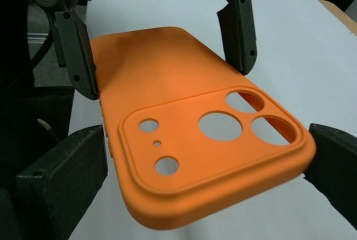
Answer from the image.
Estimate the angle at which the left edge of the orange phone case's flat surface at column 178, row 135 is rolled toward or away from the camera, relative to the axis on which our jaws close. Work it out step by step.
Normal (right, down, forward): [-0.03, -0.77, -0.64]
Line between the fingertips: [1.00, 0.01, -0.03]
Result: 1 degree away
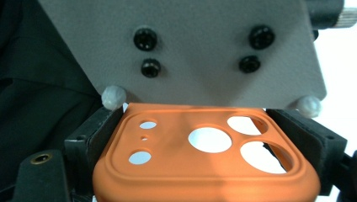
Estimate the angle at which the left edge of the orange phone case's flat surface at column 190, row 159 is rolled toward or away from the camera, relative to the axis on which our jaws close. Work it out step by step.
Normal (right, down, forward): [-0.01, -0.86, -0.51]
Line between the fingertips: [1.00, 0.01, 0.01]
Result: 1 degree away
